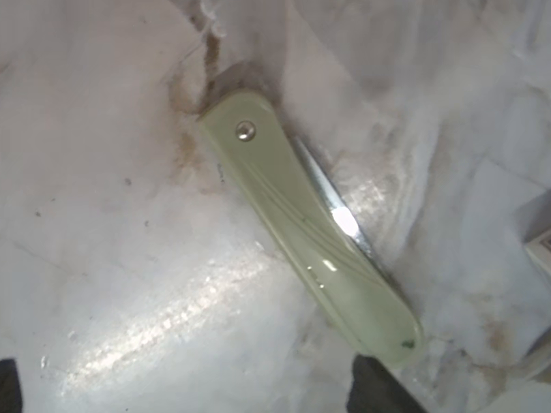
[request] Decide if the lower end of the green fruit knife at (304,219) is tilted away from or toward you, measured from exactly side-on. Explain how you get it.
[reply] Ends: lower (400,365); upper (223,97)
Axis, upper to lower (right, down, forward): (0.54, 0.76, 0.37)
Result: away from me
